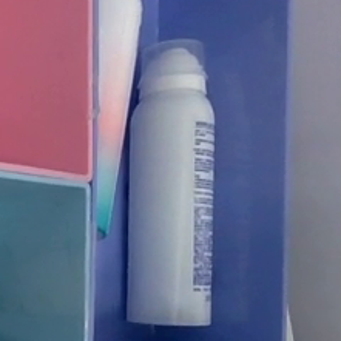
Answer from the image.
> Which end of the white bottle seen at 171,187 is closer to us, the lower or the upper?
lower
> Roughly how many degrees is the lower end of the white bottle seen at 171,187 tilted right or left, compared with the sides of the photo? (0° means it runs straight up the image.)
left by 1°
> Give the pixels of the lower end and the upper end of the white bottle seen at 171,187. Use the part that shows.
168,325 and 173,41
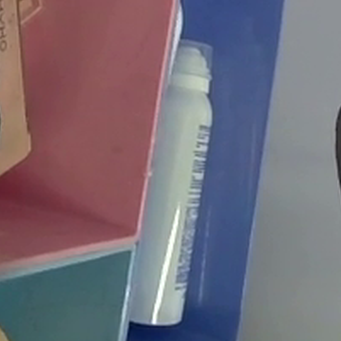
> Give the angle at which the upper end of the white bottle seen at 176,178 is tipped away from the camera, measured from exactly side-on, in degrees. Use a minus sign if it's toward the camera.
-2
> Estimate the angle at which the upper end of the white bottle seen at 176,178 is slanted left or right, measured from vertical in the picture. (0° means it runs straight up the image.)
right by 8°
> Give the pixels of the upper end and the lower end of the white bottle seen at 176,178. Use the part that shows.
195,42 and 155,325
